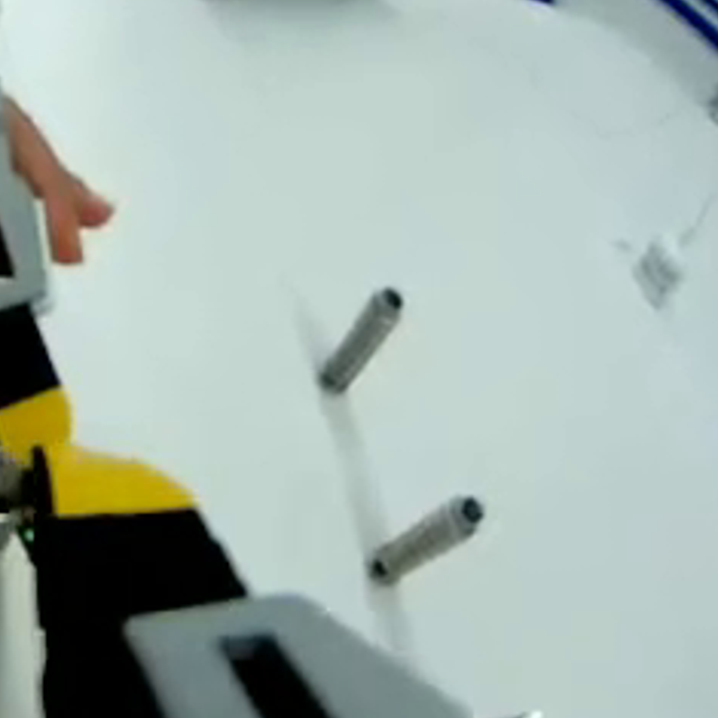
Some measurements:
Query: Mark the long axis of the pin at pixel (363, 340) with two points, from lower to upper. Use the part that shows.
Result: (327, 388) and (397, 290)
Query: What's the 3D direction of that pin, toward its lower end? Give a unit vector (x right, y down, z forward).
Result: x=-0.43, y=0.57, z=0.70
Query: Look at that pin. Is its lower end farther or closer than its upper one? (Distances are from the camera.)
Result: farther
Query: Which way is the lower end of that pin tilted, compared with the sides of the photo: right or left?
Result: left
